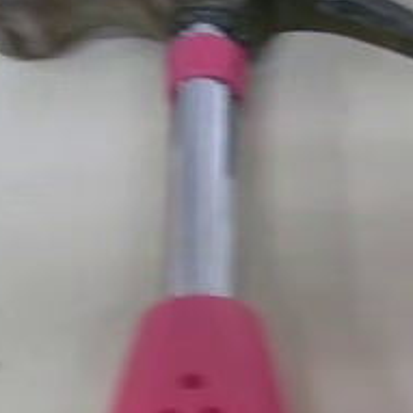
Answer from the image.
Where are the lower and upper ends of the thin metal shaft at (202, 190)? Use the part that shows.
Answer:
(199, 296) and (206, 79)
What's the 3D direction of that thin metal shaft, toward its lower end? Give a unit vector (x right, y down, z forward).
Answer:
x=-0.04, y=0.79, z=-0.61
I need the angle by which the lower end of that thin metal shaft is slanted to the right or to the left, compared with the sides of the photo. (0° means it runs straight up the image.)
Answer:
2 degrees left.
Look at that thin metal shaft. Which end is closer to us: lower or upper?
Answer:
Lower.
